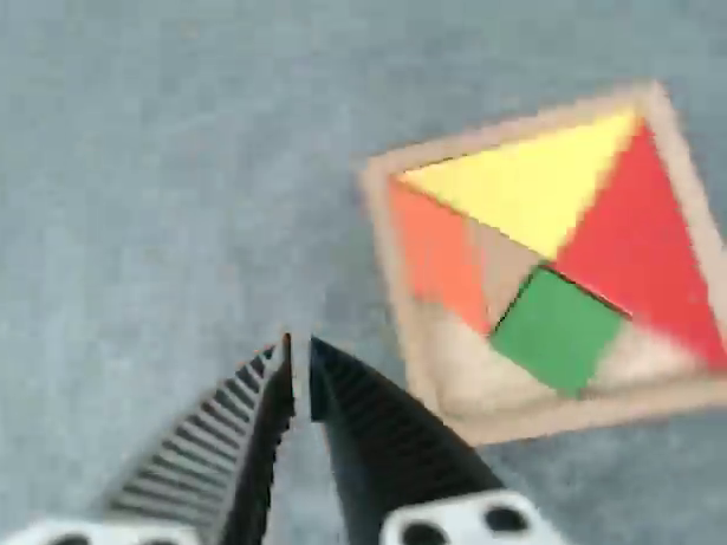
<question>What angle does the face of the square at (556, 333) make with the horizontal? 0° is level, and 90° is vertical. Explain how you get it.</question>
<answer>Normal (right, down, forward): (-0.10, -0.03, -0.99)
Up: (-0.08, -0.05, -1.00)
Result: 2 degrees</answer>
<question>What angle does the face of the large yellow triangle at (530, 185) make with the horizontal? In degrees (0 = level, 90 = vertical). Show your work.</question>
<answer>Normal (right, down, forward): (-0.08, -0.03, -1.00)
Up: (-0.08, -0.05, -1.00)
Result: 1 degree</answer>
